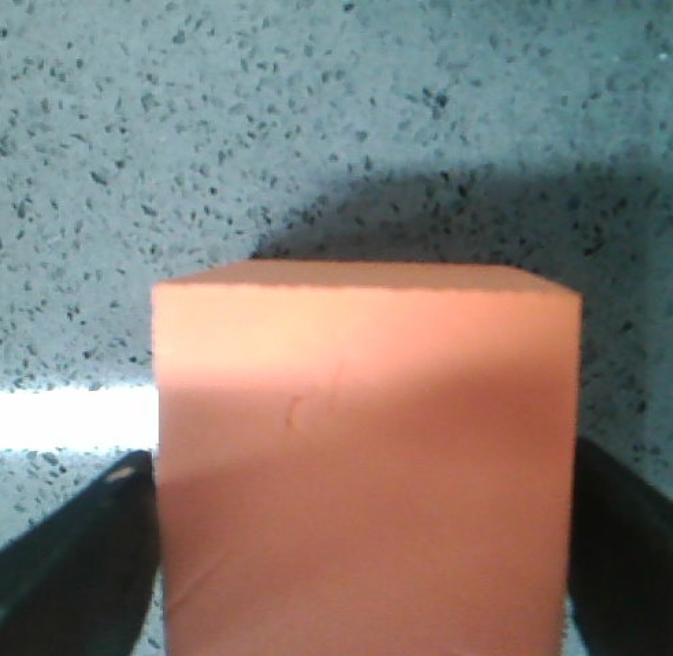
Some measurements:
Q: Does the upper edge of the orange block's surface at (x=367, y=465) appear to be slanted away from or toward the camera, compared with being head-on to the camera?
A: toward the camera
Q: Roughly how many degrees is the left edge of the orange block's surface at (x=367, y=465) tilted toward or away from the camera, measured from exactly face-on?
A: 1 degree away from the camera
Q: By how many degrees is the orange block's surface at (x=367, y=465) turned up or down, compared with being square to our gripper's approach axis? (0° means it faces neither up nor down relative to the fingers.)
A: 12 degrees up
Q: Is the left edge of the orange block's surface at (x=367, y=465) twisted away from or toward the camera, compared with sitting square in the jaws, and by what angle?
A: 1 degree away from the camera
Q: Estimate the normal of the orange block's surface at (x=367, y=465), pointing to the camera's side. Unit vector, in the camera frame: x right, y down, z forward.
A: [-0.06, 0.17, -0.98]
